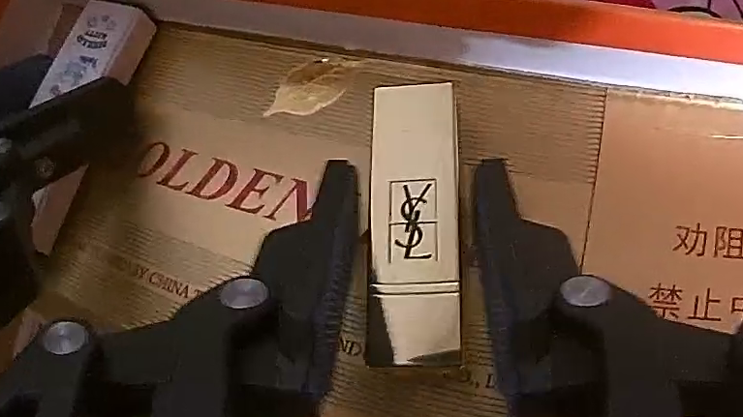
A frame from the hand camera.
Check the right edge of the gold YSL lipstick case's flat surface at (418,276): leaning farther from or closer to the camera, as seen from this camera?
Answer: closer
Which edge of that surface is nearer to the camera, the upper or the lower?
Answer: lower
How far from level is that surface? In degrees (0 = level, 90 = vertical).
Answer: 1 deg
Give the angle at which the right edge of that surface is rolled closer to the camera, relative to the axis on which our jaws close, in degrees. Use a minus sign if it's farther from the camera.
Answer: 8
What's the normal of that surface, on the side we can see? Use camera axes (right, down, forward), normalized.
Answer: (-0.21, -0.25, -0.94)
